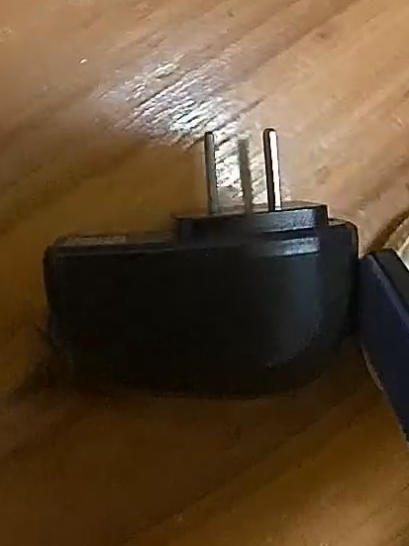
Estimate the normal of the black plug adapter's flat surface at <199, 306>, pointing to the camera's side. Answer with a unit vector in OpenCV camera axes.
x=0.04, y=0.21, z=-0.98

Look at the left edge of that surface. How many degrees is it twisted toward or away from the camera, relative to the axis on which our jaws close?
Away by 4°

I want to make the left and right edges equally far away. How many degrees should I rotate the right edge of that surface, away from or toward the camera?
Turn it toward the camera by 2°

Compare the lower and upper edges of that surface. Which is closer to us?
Upper

